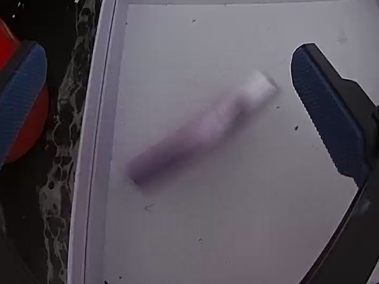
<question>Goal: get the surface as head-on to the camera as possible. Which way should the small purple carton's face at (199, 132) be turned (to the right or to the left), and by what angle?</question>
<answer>turn it left by 2°</answer>
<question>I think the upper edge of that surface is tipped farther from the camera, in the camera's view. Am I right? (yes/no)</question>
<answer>yes</answer>
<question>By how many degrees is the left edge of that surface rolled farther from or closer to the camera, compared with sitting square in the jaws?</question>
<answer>farther by 4°</answer>
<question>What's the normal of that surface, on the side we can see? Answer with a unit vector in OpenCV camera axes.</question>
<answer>[0.01, -0.14, -0.99]</answer>
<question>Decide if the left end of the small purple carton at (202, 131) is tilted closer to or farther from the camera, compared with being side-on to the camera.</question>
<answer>closer</answer>
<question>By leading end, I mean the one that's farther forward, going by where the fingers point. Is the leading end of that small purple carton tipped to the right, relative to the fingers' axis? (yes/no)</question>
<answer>yes</answer>
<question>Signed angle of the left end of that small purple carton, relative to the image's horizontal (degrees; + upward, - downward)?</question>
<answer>-35</answer>
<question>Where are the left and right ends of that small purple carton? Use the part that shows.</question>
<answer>(130, 177) and (270, 79)</answer>
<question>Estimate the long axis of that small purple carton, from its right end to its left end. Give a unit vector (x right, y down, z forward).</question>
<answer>[-0.81, 0.58, -0.08]</answer>
